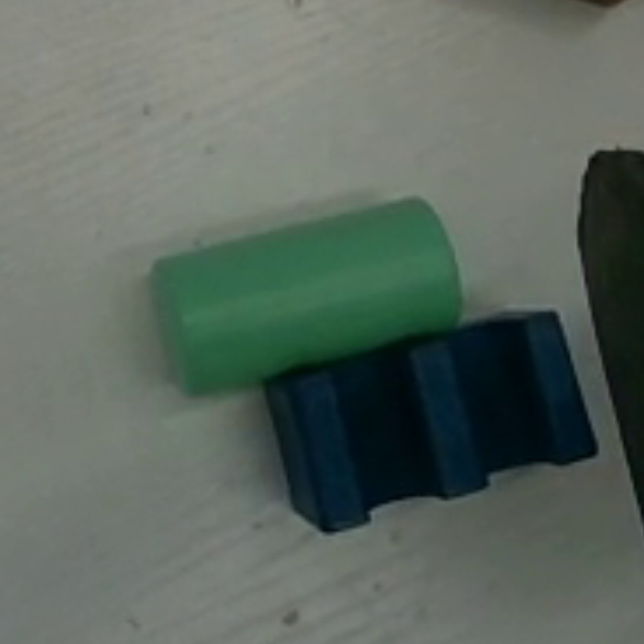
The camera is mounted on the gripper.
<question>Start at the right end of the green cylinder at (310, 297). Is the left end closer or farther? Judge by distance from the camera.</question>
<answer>closer</answer>
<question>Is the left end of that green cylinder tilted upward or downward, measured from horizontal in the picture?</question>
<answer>down</answer>
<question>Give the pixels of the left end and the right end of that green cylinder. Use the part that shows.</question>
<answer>(164, 332) and (456, 262)</answer>
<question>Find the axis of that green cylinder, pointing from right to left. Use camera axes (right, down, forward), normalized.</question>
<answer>[-0.95, 0.23, -0.19]</answer>
